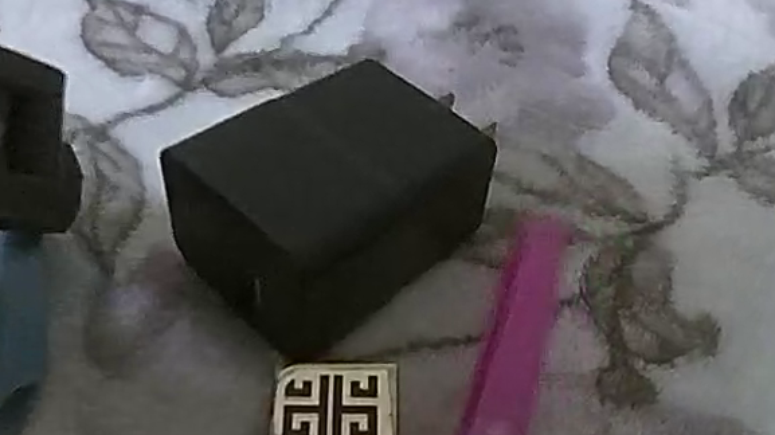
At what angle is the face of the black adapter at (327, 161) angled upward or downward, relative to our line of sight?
50 deg up
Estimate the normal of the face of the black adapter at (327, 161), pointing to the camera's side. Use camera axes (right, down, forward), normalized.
x=0.04, y=-0.72, z=-0.70
